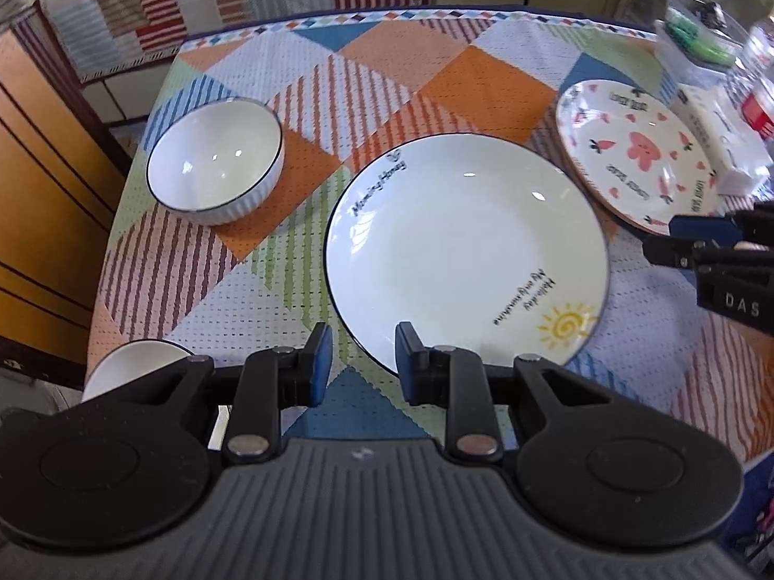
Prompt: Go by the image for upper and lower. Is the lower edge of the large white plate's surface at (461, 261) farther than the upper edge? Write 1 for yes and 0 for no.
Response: 0

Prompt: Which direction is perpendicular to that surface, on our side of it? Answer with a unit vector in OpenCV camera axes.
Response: [0.03, -0.35, -0.94]

